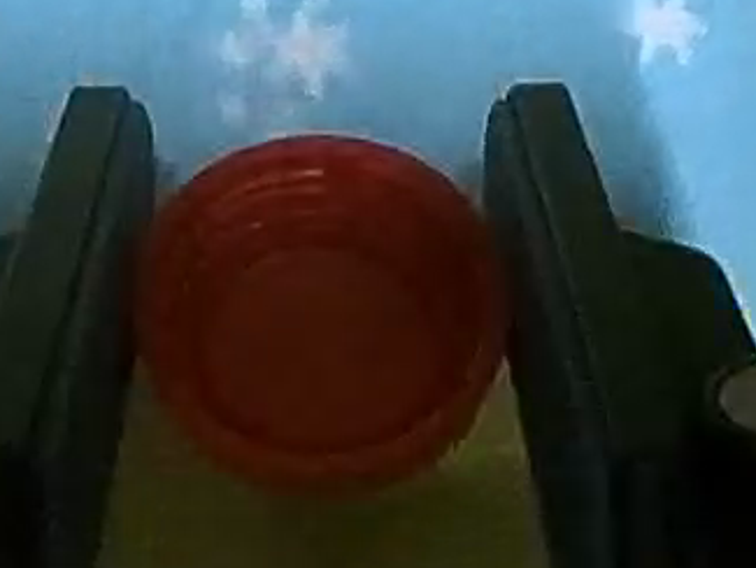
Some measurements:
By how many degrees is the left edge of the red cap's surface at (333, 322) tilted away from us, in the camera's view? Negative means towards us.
-2
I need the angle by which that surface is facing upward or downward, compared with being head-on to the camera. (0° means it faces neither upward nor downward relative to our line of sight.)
Up by 6 degrees
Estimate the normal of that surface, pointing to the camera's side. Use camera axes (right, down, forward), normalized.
x=0.07, y=-0.13, z=-0.99
